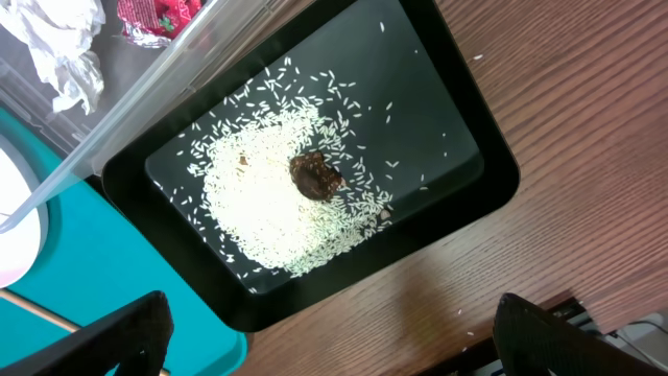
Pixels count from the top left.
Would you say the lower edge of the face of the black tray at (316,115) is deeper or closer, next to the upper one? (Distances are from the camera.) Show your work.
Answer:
Normal (right, down, forward): x=-0.05, y=0.35, z=-0.94
Result: Deeper.
